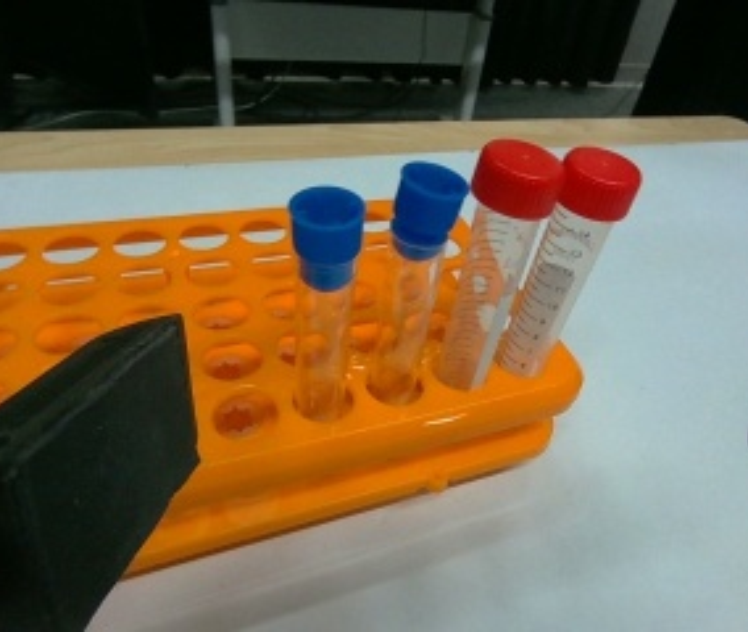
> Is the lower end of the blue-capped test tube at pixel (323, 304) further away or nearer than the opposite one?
further away
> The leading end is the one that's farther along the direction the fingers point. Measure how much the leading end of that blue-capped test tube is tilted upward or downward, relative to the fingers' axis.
60 degrees downward
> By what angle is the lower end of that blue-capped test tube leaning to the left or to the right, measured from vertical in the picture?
3 degrees to the left
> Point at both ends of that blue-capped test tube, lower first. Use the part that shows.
(318, 420) and (329, 189)
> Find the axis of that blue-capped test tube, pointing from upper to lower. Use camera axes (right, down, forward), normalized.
[-0.09, 0.67, 0.74]
